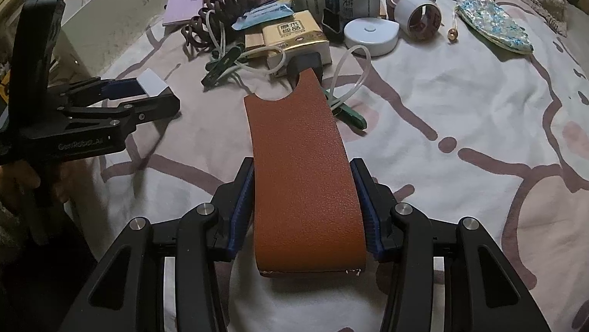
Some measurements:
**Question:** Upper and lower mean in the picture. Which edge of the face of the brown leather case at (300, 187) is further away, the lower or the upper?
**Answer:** upper

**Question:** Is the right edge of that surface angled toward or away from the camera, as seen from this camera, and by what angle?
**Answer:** 8 degrees toward

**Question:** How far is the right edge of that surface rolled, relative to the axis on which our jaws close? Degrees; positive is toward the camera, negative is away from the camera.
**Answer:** 7

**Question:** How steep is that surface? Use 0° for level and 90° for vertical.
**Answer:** 1 degree

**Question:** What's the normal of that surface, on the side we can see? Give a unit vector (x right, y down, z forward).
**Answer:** [-0.15, -0.45, -0.88]

